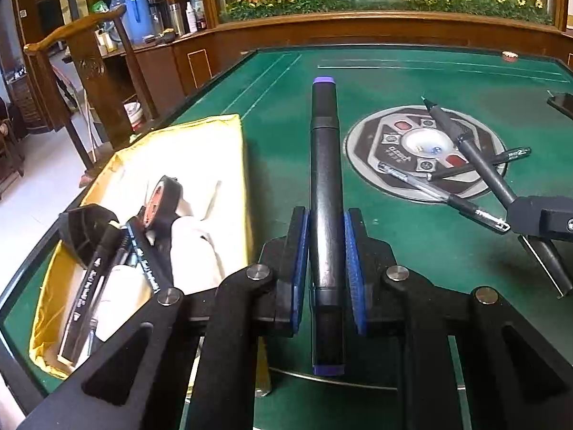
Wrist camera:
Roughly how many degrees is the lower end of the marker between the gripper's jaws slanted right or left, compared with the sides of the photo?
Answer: 1° right.
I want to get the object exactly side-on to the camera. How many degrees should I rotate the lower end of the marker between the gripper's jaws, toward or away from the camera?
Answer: Turn it 24° away from the camera.
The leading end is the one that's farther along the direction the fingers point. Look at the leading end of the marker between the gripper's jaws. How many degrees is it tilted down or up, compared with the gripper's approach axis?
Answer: 39° up.
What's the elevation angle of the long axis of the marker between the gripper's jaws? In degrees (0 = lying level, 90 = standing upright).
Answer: 22°.
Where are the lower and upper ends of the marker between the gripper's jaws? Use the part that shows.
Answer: (x=329, y=375) and (x=325, y=77)
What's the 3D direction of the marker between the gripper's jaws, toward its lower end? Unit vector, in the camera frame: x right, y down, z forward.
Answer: x=-0.05, y=0.94, z=-0.35
